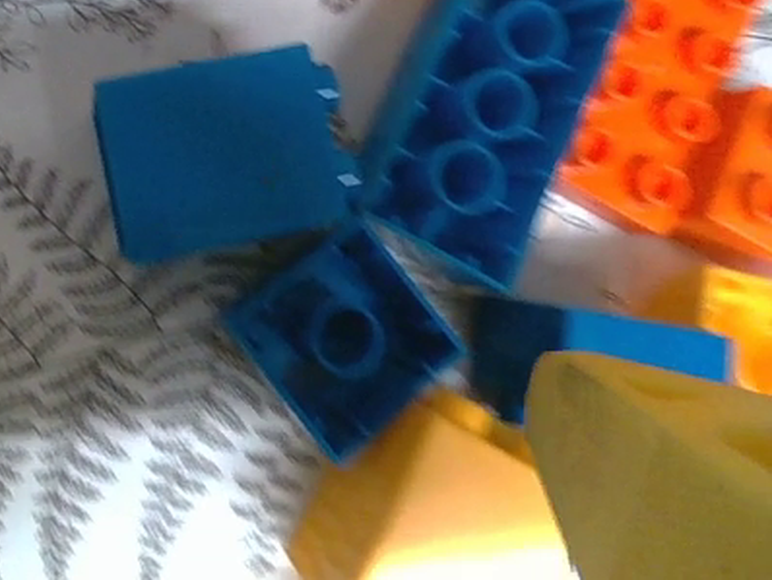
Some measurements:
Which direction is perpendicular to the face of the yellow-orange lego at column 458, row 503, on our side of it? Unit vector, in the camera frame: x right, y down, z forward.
x=0.36, y=0.07, z=-0.93

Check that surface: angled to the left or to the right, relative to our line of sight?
to the right

